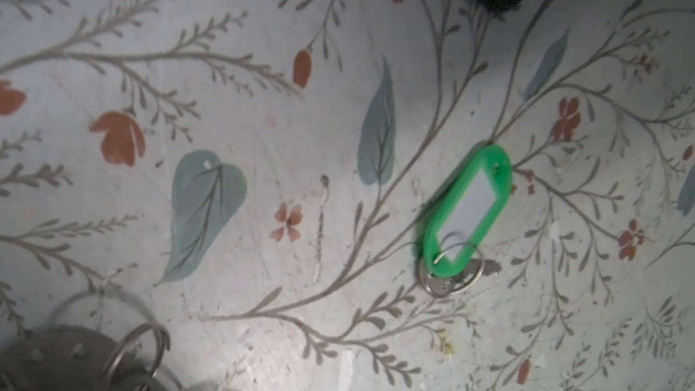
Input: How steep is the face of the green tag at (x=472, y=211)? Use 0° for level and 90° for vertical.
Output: 2°.
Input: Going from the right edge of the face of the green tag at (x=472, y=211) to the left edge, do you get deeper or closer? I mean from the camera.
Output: Closer.
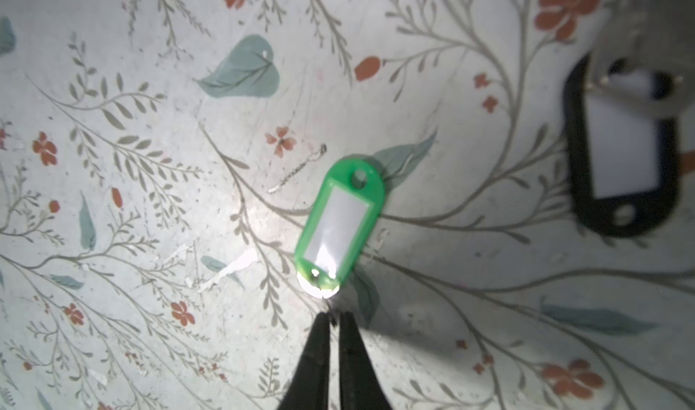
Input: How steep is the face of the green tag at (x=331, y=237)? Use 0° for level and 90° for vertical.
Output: 3°.
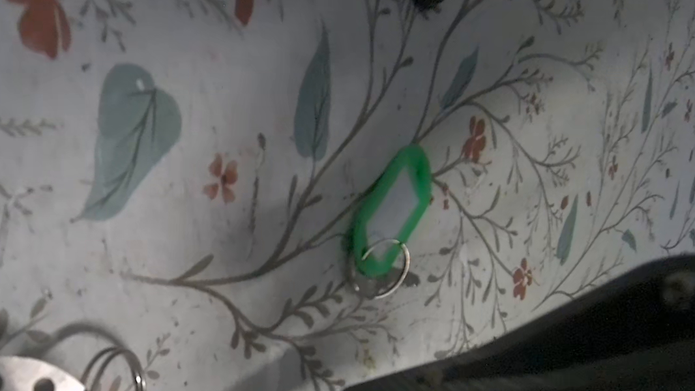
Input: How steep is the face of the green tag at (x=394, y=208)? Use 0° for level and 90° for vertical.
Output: 3°.
